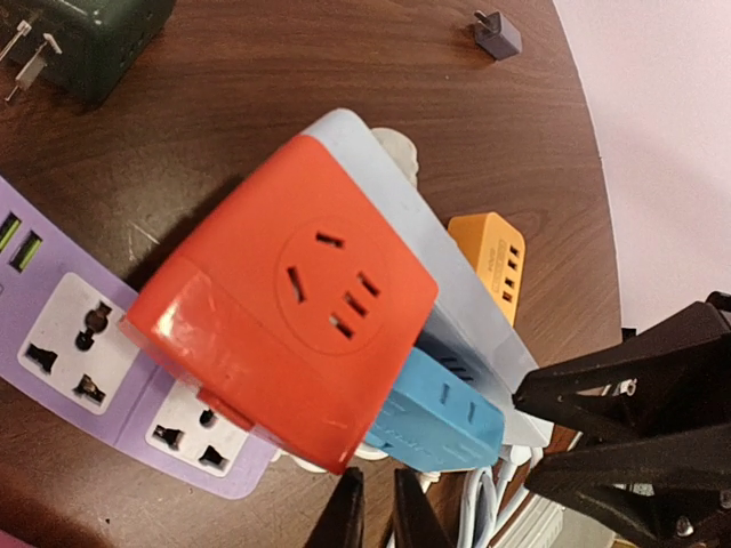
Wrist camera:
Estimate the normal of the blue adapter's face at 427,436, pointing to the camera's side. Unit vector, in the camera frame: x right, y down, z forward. x=-0.32, y=0.67, z=-0.67
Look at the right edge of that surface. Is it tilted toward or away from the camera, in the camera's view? toward
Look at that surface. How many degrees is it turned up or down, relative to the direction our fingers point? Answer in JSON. {"direction": "down", "degrees": 22}
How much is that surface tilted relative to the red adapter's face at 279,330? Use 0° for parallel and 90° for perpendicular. 77 degrees
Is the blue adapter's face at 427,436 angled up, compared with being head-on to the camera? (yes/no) no
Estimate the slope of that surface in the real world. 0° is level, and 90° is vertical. 72 degrees
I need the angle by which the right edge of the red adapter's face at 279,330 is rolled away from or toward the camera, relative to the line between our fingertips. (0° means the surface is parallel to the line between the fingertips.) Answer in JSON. {"direction": "away", "degrees": 40}
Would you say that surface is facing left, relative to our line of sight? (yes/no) no
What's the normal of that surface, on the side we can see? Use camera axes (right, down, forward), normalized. x=0.61, y=-0.16, z=-0.77
